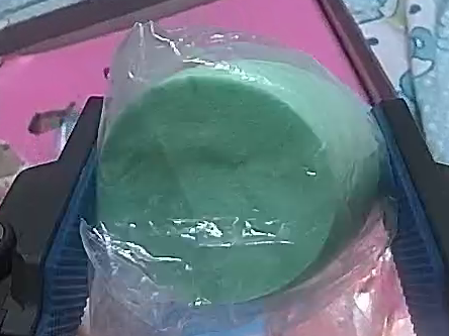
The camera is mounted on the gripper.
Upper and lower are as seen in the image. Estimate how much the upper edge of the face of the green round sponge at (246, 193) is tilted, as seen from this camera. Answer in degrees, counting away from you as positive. -3
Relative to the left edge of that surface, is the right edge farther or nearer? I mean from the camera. nearer
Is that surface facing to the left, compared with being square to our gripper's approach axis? yes
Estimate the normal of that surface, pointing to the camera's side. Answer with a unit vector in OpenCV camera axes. x=-0.27, y=0.00, z=-0.96
